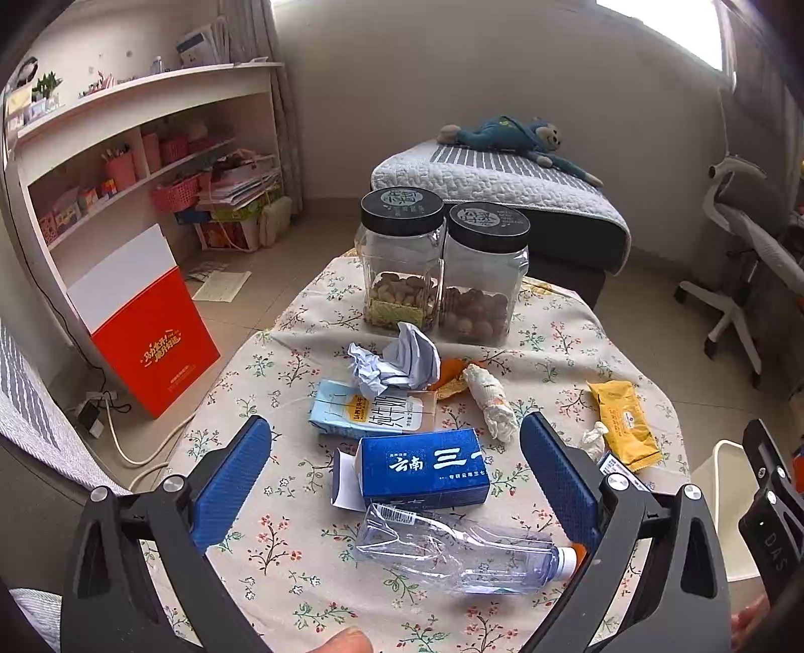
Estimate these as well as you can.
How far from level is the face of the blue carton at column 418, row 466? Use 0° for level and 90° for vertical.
1 deg
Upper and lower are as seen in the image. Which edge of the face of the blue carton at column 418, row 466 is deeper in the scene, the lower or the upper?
the upper edge
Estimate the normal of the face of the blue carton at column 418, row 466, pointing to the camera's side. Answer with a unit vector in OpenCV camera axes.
x=0.01, y=-0.71, z=-0.71
